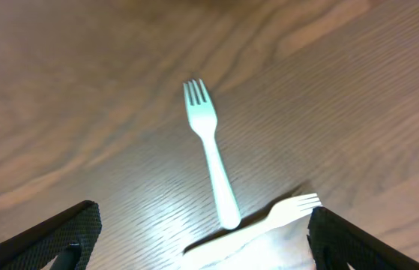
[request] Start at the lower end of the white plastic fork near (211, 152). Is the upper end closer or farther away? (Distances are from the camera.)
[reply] Closer
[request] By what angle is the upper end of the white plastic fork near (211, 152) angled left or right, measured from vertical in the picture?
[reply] Left by 15 degrees
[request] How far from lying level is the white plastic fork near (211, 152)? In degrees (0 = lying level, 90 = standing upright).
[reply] 2 degrees
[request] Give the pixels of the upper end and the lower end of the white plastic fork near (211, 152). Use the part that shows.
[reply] (191, 79) and (232, 228)
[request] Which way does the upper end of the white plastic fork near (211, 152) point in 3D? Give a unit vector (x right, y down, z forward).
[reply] x=-0.26, y=-0.94, z=-0.23
